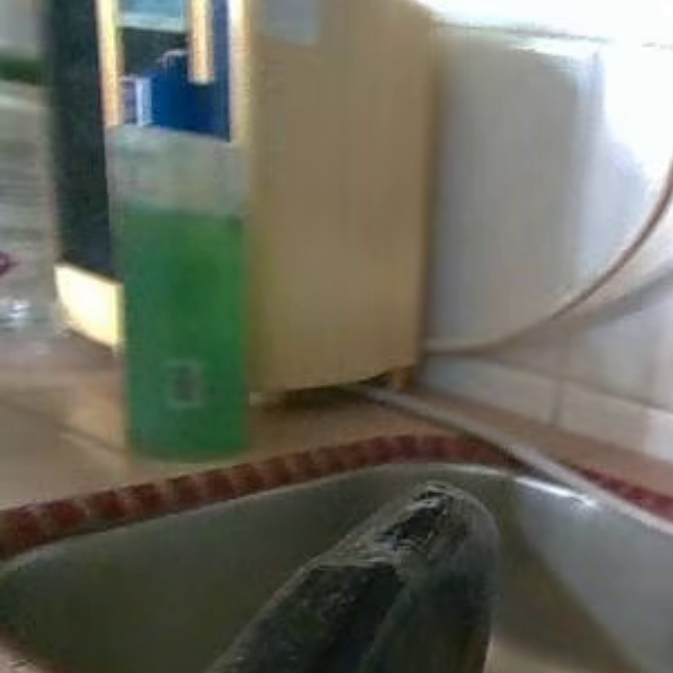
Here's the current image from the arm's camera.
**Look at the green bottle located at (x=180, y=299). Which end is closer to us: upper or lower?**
the upper end

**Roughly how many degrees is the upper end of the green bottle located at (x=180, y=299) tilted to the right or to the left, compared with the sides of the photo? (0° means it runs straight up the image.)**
3° to the left

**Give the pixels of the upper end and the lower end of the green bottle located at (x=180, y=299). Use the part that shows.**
(x=171, y=130) and (x=188, y=458)

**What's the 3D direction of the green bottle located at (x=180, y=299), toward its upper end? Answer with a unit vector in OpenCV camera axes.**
[0.03, -0.98, -0.17]

